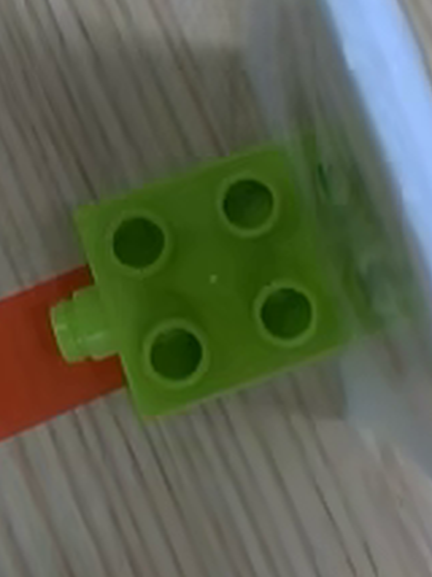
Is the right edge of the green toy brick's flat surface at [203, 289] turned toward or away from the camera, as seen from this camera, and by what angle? Away from the camera by 2°.
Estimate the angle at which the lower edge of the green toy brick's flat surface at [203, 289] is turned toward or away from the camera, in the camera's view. 0°.
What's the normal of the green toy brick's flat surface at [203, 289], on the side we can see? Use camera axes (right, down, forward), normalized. x=0.05, y=0.00, z=-1.00
